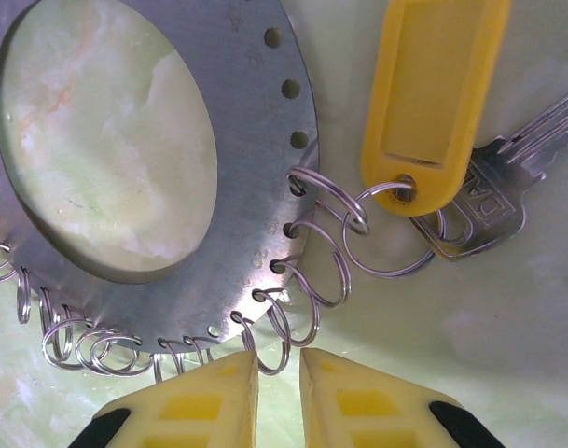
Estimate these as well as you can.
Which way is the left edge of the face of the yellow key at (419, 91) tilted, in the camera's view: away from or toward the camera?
Away

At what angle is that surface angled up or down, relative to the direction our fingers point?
6° up

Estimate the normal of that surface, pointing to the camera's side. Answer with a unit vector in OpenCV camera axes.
[-0.52, 0.28, -0.80]

